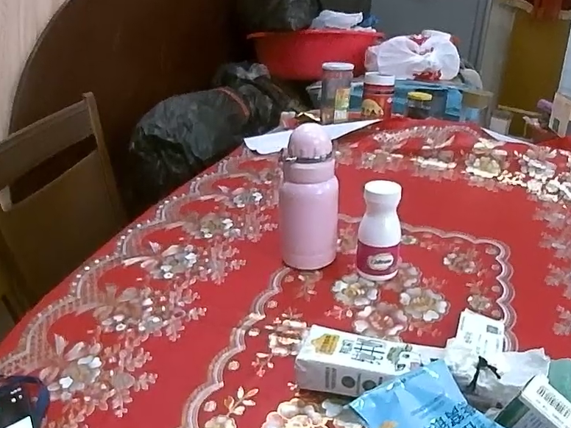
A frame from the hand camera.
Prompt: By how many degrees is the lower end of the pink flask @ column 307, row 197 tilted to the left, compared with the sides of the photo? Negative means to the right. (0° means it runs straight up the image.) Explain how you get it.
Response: Ends: lower column 309, row 270; upper column 308, row 123
Result: 0

